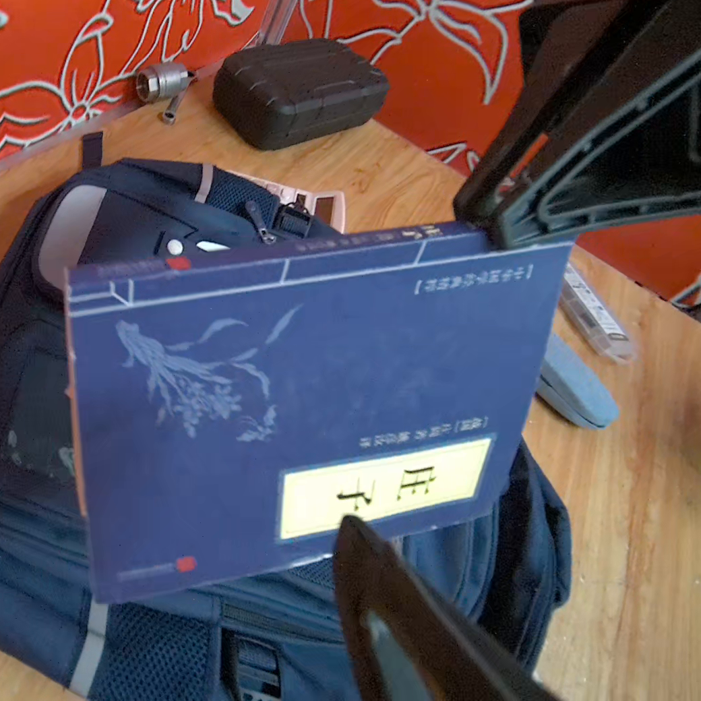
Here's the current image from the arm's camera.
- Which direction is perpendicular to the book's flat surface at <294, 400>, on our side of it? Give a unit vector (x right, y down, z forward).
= x=0.51, y=0.46, z=-0.72
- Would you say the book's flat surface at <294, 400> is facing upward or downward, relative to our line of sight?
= Down.
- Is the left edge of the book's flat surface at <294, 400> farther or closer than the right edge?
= Closer.
